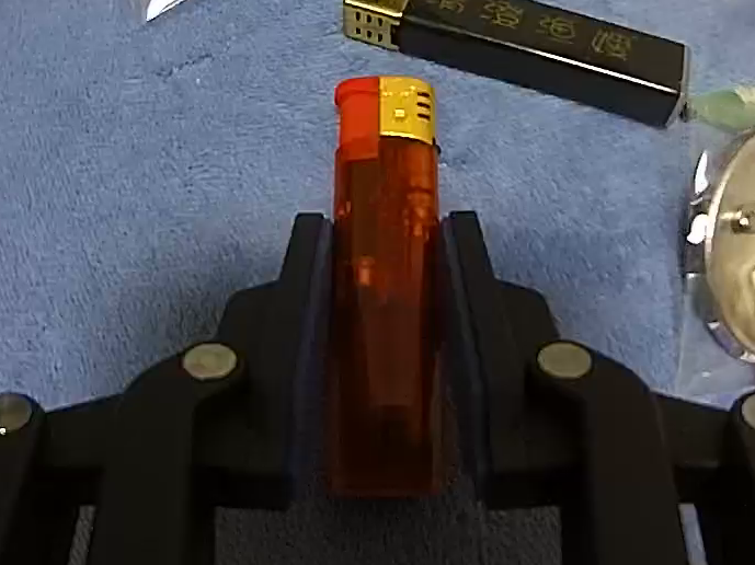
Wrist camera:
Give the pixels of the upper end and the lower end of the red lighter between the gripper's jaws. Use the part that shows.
x=390, y=77 and x=382, y=496

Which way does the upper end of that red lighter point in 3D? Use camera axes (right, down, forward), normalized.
[0.02, -0.97, 0.23]

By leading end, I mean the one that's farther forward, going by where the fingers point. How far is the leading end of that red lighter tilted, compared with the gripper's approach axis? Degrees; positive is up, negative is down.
42

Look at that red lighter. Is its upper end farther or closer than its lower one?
farther

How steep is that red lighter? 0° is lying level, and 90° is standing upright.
4°

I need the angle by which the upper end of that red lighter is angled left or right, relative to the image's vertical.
1° right

